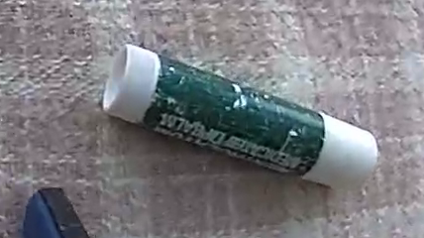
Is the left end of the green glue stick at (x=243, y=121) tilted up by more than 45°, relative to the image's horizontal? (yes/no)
no
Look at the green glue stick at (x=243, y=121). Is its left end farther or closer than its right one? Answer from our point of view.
closer
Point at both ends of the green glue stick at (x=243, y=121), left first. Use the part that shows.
(x=110, y=73) and (x=374, y=170)
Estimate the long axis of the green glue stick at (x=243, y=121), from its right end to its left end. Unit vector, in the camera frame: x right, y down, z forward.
[-0.87, -0.31, -0.38]
